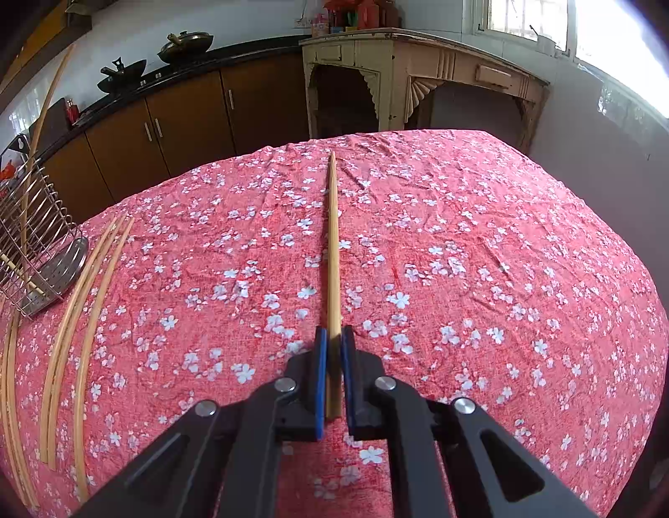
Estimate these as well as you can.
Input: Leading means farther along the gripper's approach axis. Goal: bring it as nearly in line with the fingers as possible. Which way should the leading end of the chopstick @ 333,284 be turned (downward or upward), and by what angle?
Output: Turn it 35 degrees down.
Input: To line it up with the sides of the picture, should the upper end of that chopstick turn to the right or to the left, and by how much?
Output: 0 degrees.
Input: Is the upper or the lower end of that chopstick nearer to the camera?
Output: Lower.
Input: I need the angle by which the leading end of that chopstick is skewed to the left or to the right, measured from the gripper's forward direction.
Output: 0 degrees.
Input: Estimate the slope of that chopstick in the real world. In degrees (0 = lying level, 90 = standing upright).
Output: 0 degrees.
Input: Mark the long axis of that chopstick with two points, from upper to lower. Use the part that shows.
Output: 333,151 and 334,418
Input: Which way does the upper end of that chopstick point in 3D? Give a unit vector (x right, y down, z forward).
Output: (-0.01, -0.73, 0.68)
